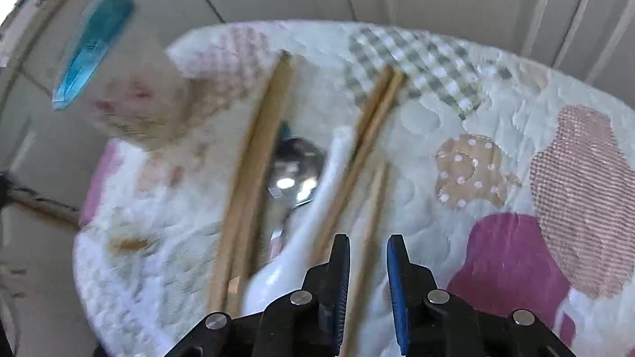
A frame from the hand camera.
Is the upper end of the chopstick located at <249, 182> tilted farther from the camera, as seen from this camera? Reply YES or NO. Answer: YES
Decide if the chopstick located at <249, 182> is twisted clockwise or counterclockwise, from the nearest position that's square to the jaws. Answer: CW
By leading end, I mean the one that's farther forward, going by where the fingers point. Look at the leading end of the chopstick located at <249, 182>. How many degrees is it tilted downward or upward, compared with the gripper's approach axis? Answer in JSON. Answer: {"direction": "up", "degrees": 55}
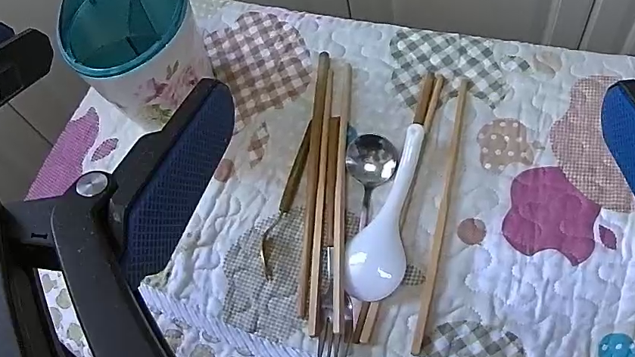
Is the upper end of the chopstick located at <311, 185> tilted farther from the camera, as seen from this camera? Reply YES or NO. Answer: YES
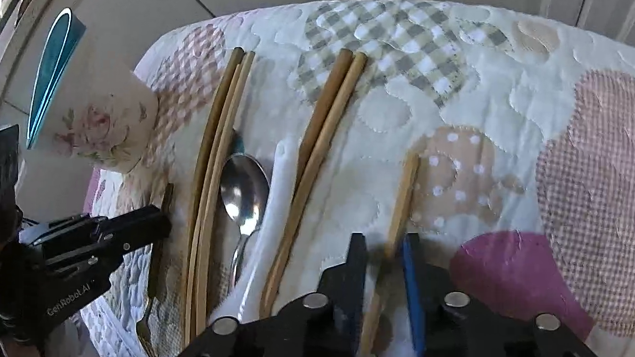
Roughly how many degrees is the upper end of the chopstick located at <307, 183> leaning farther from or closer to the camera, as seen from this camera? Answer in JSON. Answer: {"direction": "farther", "degrees": 5}
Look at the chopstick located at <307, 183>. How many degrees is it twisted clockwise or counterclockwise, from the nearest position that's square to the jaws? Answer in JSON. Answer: {"direction": "CW", "degrees": 21}
